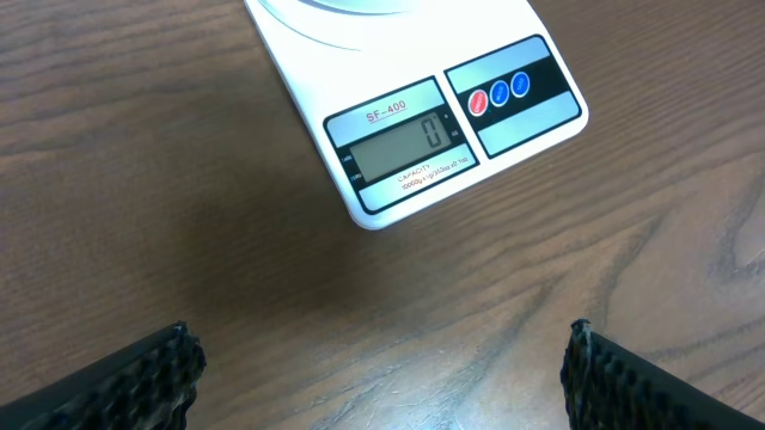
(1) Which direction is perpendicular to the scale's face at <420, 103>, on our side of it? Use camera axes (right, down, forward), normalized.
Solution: [0.14, -0.17, -0.98]
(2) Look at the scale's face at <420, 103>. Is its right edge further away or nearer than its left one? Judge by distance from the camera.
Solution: Further away.
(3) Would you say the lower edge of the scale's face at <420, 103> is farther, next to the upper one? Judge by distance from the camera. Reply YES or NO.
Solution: NO
